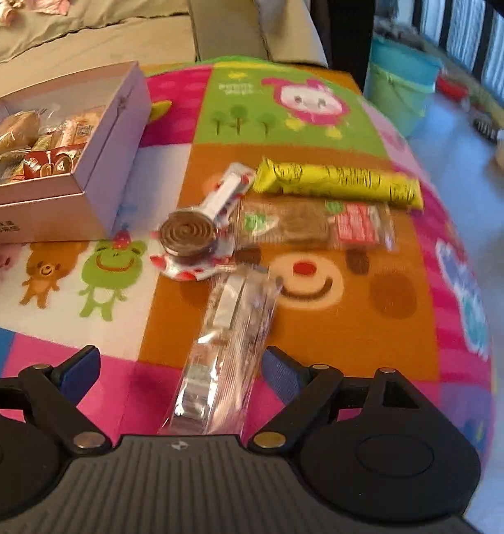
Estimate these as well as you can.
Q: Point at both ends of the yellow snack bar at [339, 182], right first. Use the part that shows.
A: [424, 194] and [252, 175]
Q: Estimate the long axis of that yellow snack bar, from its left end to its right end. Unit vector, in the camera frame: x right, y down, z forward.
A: [0.99, 0.08, -0.06]
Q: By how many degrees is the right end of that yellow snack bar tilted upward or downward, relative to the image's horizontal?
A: 6° downward
